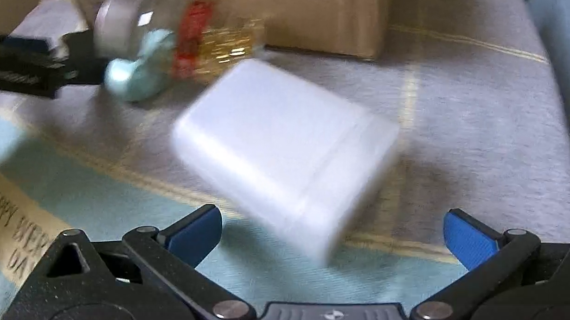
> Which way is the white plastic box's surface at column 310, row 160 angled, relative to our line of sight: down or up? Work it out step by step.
Normal (right, down, forward): (-0.03, -0.38, -0.93)
Result: Up.
